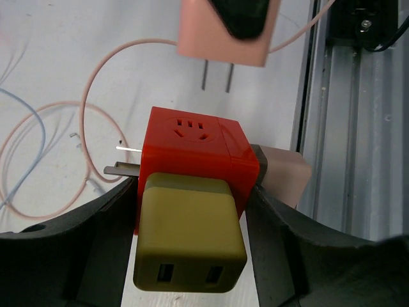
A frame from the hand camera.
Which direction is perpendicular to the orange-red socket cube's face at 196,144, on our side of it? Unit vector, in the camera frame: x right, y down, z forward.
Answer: [0.21, -0.84, -0.50]
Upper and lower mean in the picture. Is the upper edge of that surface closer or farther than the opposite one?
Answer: Farther.
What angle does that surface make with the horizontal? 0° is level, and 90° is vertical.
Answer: 44 deg.
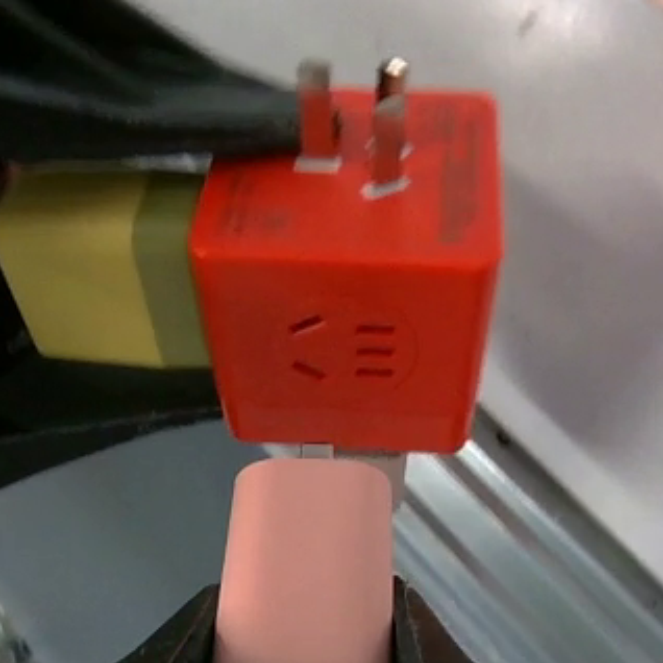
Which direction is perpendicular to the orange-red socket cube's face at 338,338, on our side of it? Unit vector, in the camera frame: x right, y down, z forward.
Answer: [-0.10, 0.68, -0.73]
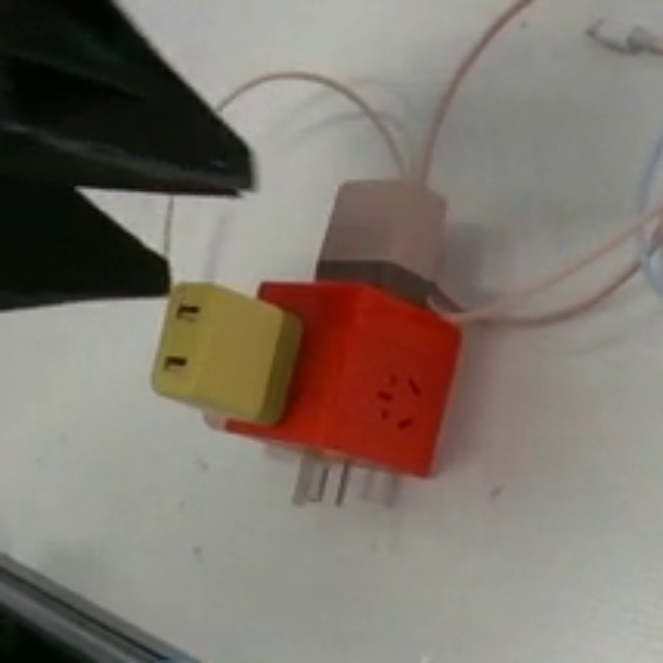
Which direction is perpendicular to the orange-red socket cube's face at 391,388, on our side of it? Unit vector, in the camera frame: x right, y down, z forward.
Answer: [0.69, 0.05, -0.73]
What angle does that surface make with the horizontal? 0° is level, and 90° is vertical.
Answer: 88 deg.
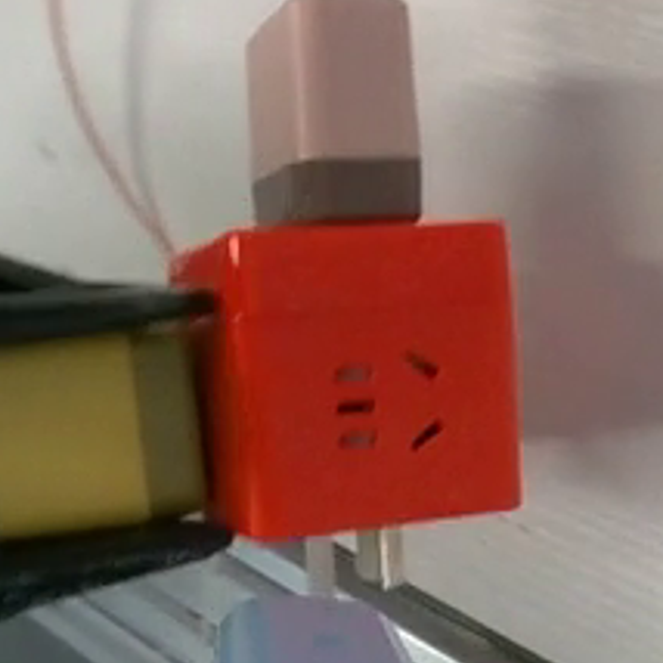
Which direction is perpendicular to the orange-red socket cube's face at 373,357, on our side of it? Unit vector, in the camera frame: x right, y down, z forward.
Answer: [0.30, 0.00, -0.96]
